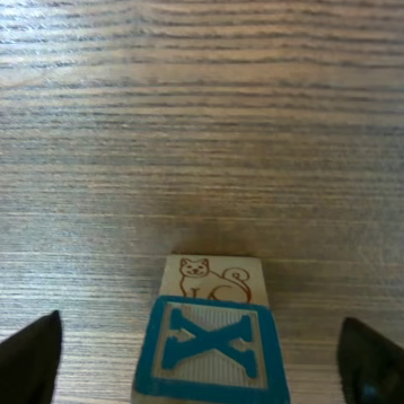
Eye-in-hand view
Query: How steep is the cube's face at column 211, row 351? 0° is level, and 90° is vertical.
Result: 88°
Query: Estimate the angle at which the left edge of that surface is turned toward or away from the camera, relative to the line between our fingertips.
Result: toward by 5°
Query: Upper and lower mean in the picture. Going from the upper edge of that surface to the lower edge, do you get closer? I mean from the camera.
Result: yes
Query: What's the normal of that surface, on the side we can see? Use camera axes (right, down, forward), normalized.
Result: (0.10, -0.93, -0.36)
